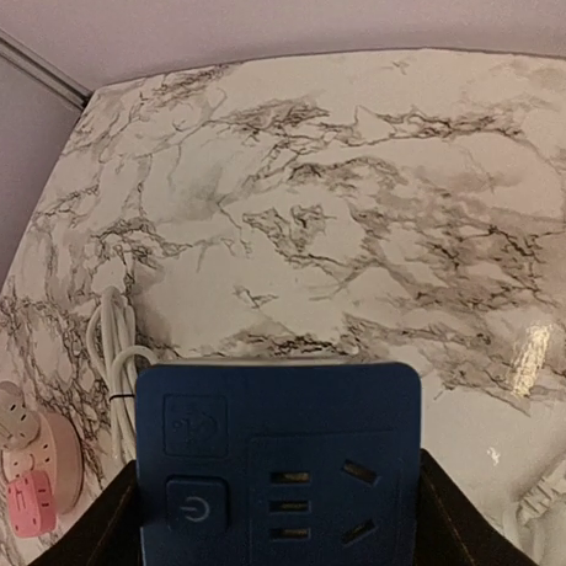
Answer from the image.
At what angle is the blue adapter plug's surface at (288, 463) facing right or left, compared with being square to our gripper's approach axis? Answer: 1 deg left.
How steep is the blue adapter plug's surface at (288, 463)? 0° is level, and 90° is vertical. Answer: 33 deg.
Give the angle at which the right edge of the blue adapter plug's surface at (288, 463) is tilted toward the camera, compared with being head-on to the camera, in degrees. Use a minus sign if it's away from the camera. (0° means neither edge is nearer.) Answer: -2
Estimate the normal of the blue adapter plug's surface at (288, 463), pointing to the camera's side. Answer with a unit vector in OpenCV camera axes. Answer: x=0.02, y=-0.18, z=-0.98
